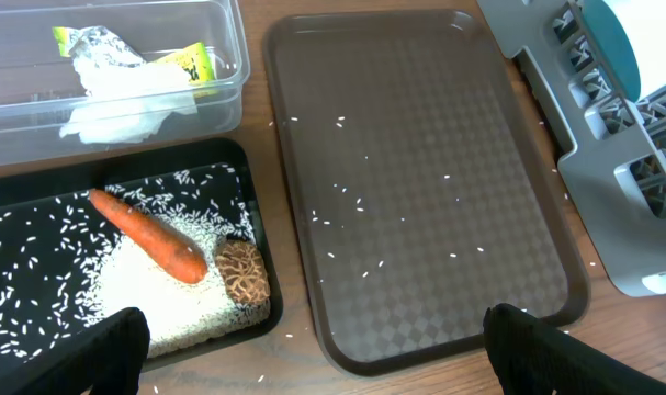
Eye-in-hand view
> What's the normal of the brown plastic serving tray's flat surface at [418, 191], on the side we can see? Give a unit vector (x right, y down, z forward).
[0.19, -0.31, -0.93]
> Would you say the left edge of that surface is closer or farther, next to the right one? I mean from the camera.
Closer
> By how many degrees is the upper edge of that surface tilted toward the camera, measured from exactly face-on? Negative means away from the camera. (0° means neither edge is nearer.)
-20
